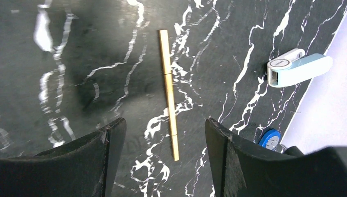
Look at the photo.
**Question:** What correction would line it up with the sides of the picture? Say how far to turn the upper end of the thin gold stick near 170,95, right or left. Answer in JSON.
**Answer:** {"turn": "right", "degrees": 6}

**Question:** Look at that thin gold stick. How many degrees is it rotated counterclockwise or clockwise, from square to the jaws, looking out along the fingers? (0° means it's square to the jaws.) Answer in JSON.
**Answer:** {"direction": "counterclockwise", "degrees": 6}

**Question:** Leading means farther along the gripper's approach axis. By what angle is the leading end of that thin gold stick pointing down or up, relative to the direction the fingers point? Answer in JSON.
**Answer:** {"direction": "up", "degrees": 66}

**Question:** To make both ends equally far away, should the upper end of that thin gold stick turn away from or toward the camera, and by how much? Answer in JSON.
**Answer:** {"turn": "away", "degrees": 28}

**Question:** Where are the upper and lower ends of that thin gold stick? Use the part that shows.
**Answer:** 162,29 and 177,160

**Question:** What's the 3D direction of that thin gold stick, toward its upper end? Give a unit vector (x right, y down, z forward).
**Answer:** (-0.09, -0.90, -0.42)

